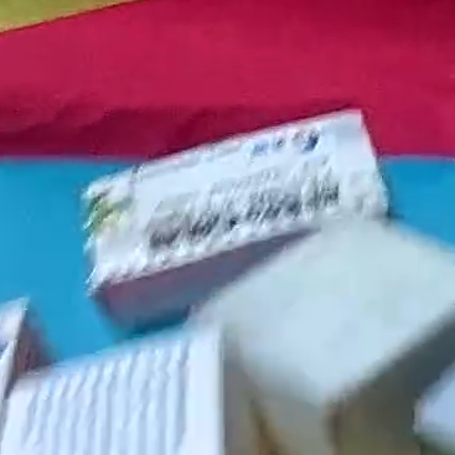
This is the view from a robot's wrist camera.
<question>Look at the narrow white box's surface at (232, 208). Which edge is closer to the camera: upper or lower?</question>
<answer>lower</answer>
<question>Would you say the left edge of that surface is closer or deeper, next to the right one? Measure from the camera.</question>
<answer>deeper</answer>
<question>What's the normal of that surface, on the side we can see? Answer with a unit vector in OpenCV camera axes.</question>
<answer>[-0.23, -0.67, -0.70]</answer>
